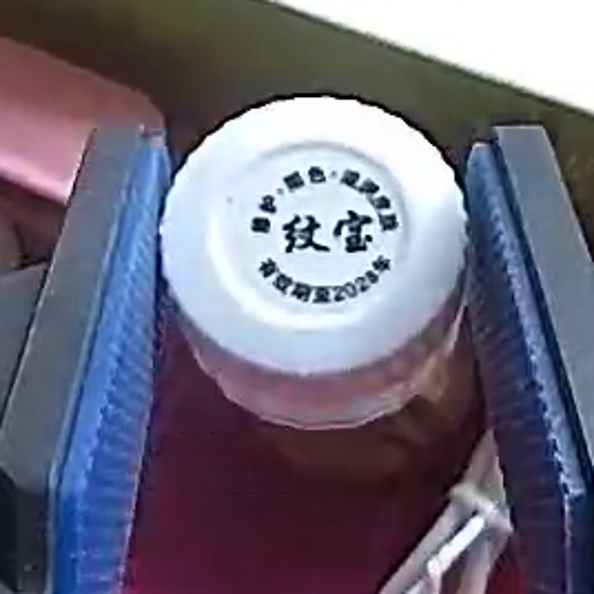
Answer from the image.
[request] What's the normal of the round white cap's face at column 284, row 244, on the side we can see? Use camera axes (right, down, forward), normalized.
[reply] [0.01, -0.24, -0.97]
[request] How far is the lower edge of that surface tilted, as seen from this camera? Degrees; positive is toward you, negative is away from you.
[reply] 16
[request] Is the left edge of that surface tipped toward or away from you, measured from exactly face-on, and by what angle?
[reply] 0 degrees
